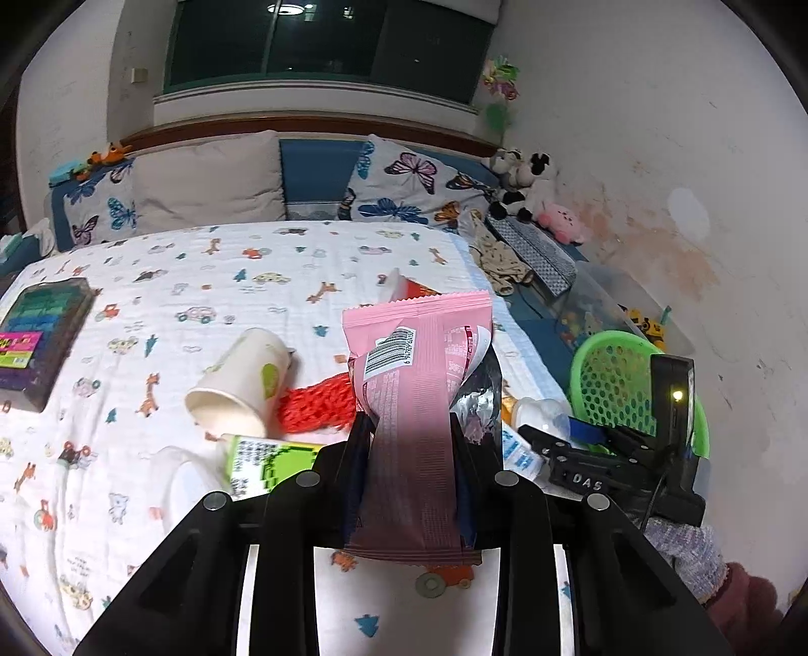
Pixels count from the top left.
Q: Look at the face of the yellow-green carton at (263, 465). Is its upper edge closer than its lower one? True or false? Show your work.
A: Normal (right, down, forward): (0.21, -0.73, -0.64)
Result: False.
